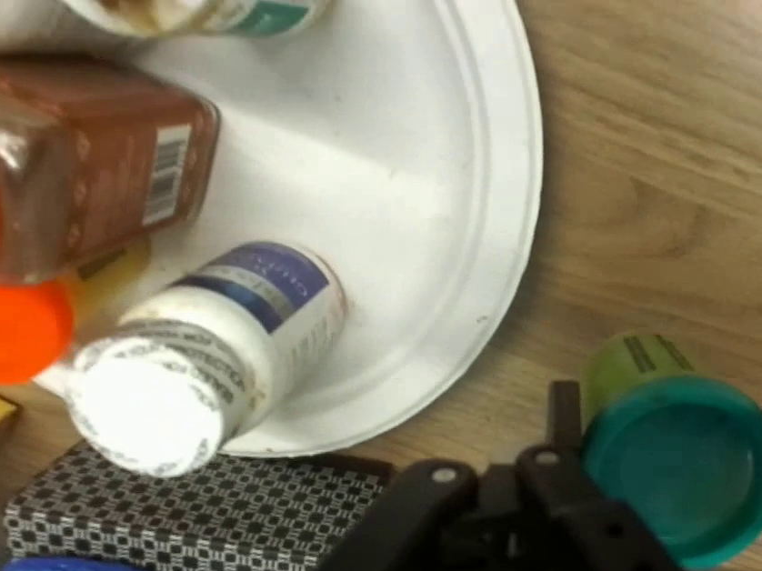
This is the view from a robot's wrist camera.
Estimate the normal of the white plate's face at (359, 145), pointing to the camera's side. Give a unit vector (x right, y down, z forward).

(-0.29, 0.33, -0.90)

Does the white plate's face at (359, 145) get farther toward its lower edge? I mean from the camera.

Yes.

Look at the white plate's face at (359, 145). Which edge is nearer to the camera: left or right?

Right.

